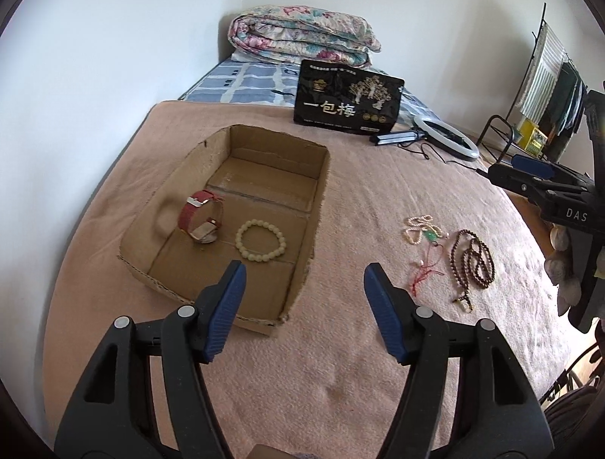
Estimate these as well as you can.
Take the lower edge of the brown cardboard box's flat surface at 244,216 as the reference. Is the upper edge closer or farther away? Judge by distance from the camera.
farther away
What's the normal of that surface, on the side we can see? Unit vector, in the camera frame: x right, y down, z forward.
x=0.17, y=-0.60, z=-0.79
